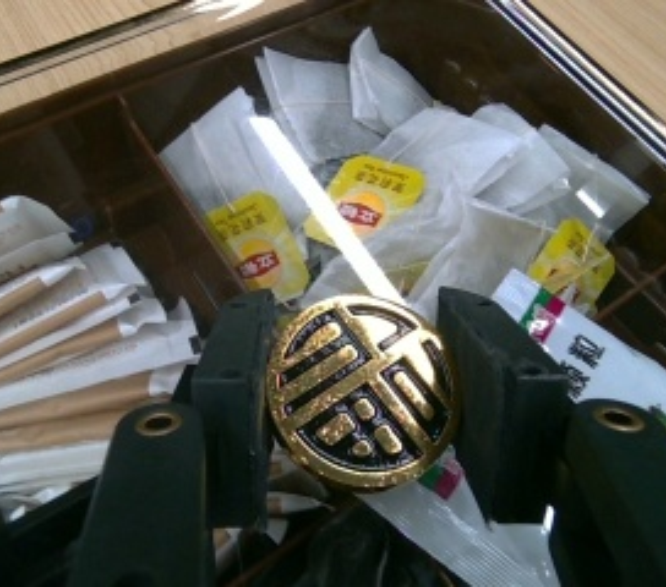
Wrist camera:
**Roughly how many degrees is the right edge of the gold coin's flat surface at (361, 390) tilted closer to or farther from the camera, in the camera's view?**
Farther by 5°.

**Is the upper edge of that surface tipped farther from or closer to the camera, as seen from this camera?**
Farther.

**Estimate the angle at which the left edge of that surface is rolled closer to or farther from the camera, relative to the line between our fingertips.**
0°.

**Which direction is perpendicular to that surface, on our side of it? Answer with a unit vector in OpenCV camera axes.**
(0.04, -0.41, -0.91)

